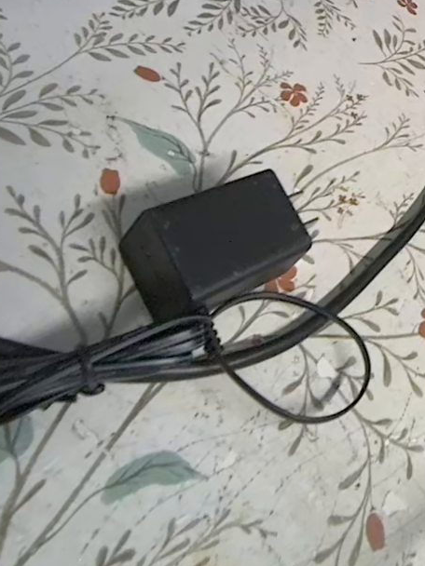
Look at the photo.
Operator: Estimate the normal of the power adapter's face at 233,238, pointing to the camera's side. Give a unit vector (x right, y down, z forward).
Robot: [0.35, -0.40, -0.85]
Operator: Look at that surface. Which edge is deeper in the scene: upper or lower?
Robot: Upper.
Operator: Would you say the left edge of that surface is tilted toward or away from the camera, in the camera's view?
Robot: Toward.
